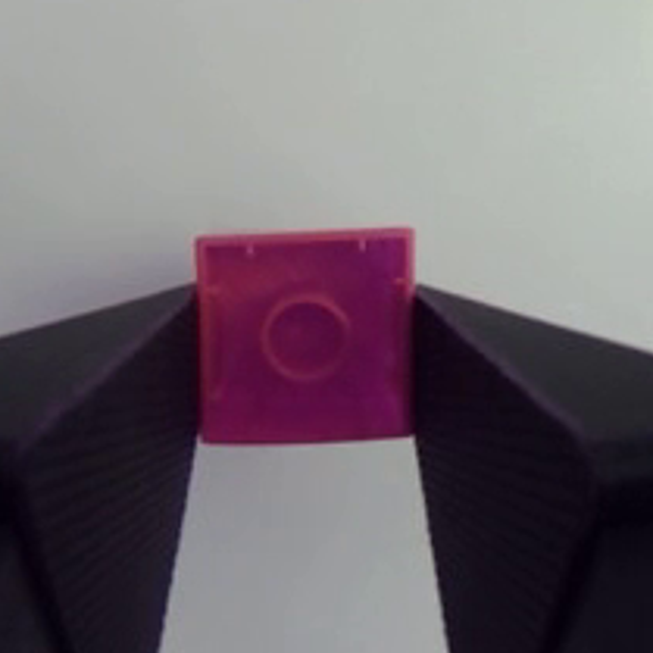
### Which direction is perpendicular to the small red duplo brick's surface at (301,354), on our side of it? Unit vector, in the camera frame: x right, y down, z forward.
x=0.03, y=0.23, z=-0.97

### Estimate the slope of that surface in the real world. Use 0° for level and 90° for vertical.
5 degrees

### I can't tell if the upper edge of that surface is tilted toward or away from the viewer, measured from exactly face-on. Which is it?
Toward

